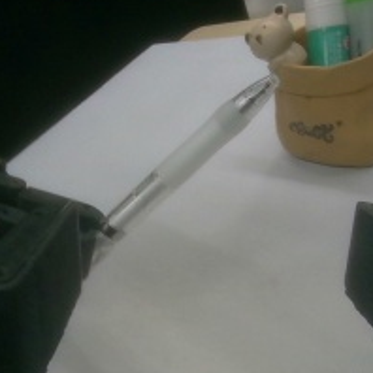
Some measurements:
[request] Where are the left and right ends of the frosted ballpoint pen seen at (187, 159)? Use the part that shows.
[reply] (101, 236) and (276, 78)
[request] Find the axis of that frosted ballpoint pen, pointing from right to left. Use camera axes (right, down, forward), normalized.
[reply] (-0.71, 0.61, 0.35)
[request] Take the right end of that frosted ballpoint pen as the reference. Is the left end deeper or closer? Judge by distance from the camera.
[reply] Deeper.
